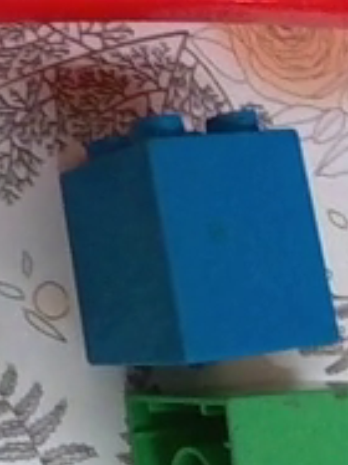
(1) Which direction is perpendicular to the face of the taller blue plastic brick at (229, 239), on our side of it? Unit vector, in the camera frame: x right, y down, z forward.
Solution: [0.55, -0.14, -0.83]
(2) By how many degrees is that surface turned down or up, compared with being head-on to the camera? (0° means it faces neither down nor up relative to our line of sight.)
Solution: up by 10 deg
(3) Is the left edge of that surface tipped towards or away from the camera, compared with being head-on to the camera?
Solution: towards
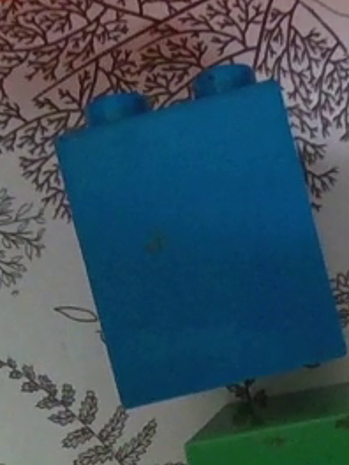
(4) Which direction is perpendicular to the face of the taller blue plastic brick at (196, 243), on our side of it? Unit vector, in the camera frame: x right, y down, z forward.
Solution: [-0.24, -0.08, -0.97]
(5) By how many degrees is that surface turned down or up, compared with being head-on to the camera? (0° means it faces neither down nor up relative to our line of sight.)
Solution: up by 4 deg
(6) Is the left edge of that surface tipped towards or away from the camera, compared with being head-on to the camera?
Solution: away
